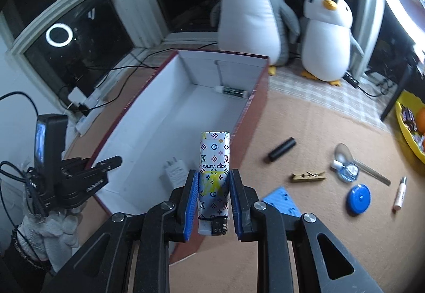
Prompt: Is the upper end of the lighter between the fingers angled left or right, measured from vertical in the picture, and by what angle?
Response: right by 4°

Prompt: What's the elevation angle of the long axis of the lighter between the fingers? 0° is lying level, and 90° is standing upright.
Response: 16°

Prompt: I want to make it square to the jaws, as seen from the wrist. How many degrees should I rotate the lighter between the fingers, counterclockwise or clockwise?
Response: turn it counterclockwise by 4°

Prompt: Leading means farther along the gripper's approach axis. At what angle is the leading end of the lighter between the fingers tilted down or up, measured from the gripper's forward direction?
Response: up by 60°

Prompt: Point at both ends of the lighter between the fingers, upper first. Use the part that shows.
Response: <217, 131> and <210, 235>

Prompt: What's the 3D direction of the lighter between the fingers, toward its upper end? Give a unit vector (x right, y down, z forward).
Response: [0.07, -0.98, 0.17]

